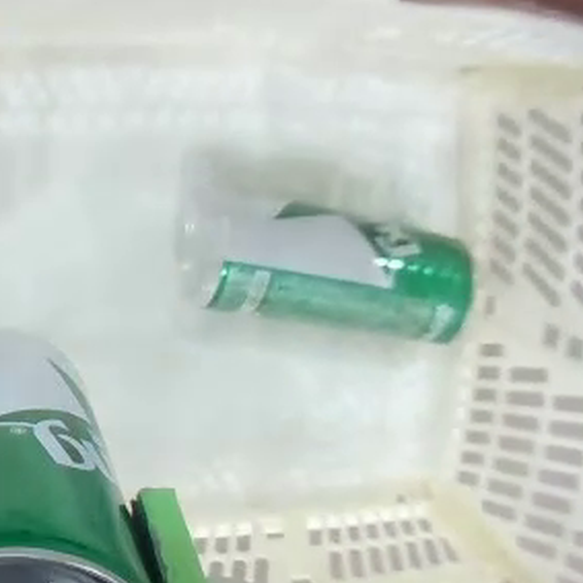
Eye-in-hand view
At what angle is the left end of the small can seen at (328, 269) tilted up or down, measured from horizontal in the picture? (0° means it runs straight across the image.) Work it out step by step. Ends: left (182, 244); right (472, 297)
Result: 10 degrees up
